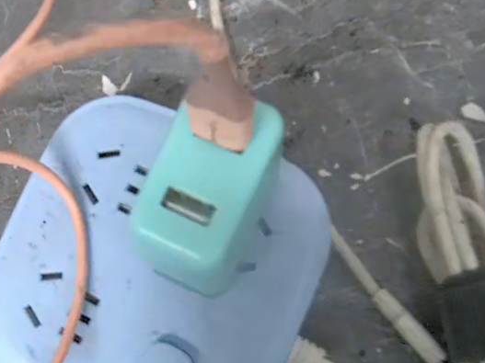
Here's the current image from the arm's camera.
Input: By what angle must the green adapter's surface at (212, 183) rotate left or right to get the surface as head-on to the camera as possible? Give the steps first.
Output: Normal (right, down, forward): x=-0.05, y=-0.27, z=-0.96
Result: Turn it right by 6°.
